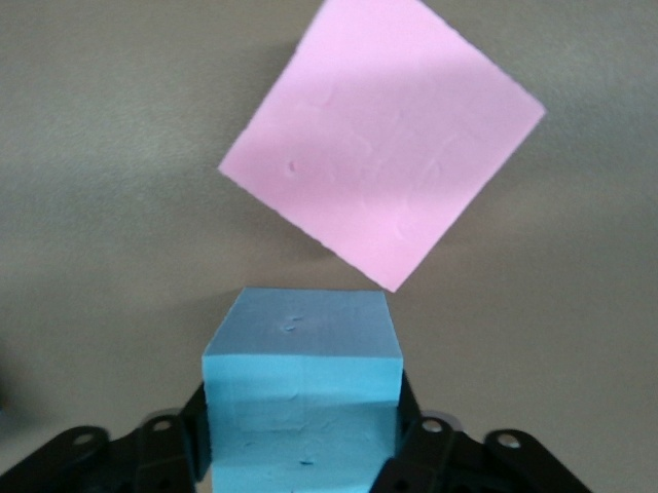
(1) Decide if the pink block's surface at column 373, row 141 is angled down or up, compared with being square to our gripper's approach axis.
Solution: down
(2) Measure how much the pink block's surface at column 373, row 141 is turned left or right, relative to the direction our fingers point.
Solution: 1° left
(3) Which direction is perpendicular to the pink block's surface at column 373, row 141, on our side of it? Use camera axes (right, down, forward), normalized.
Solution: [-0.03, 0.25, -0.97]
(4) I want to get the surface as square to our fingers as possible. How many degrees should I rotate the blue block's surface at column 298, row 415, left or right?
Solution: turn it 1° left
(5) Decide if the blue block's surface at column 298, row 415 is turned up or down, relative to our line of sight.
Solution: down
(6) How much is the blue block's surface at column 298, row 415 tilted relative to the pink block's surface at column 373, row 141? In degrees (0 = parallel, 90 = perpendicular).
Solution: 3°
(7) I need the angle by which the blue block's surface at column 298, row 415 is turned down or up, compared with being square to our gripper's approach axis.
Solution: 8° down
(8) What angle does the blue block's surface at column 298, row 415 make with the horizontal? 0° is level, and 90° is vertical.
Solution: 3°
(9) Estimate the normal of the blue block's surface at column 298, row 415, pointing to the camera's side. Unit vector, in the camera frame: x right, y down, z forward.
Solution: [0.01, 0.21, -0.98]
